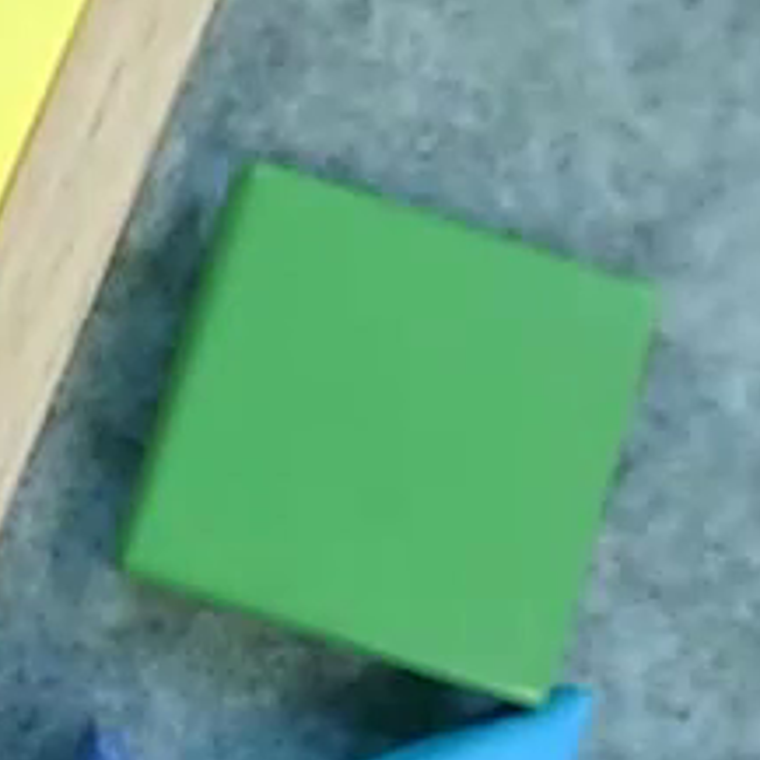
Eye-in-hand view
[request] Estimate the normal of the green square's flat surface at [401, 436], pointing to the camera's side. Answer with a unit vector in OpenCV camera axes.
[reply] [0.31, -0.14, -0.94]
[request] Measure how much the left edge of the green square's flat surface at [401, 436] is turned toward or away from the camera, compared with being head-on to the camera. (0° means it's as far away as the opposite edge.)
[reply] toward by 19 deg
